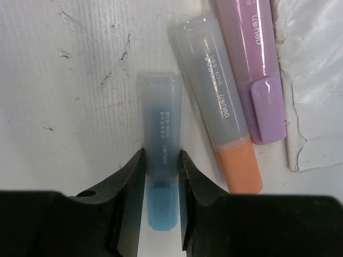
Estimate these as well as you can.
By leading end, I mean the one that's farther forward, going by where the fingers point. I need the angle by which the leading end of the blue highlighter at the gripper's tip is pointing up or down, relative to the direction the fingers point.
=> 56 deg up
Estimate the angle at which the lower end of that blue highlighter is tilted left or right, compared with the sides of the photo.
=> 0 deg
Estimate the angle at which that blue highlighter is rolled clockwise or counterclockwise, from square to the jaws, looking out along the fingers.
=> 1 deg clockwise
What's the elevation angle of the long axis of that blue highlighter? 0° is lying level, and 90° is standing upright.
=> 9 deg
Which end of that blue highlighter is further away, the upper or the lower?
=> the lower end
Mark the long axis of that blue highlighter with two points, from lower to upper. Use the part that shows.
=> <162, 231> and <163, 74>
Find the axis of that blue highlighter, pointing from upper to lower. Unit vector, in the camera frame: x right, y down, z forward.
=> x=-0.02, y=0.96, z=0.27
